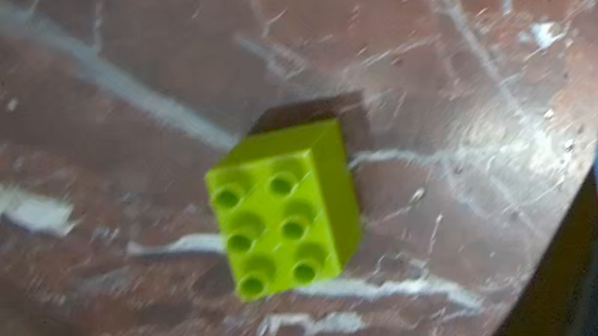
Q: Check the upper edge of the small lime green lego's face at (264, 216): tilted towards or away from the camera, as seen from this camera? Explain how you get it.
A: Normal (right, down, forward): x=-0.37, y=0.52, z=-0.77
Result: towards
